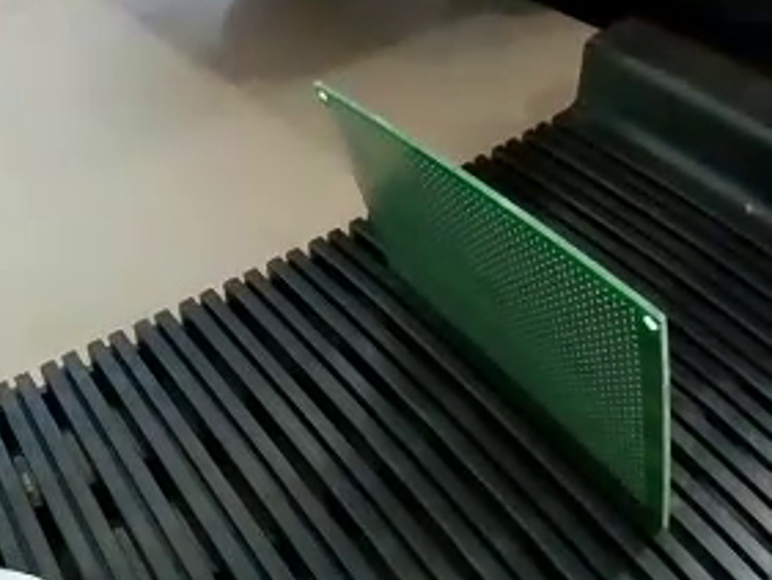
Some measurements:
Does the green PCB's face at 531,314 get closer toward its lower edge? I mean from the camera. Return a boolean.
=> False
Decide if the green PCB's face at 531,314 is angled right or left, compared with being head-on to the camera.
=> Left.
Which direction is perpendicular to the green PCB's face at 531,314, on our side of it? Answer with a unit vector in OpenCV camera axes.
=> x=-0.78, y=0.58, z=-0.24
